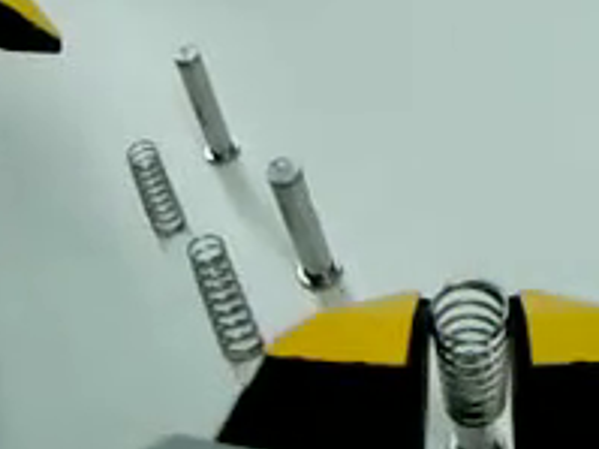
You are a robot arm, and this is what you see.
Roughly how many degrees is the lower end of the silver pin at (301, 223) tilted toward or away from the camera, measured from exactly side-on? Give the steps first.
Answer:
Ends: lower (325, 288); upper (279, 157)
Axis, upper to lower (right, down, forward): (0.21, 0.63, 0.75)
Result: away from the camera by 49 deg
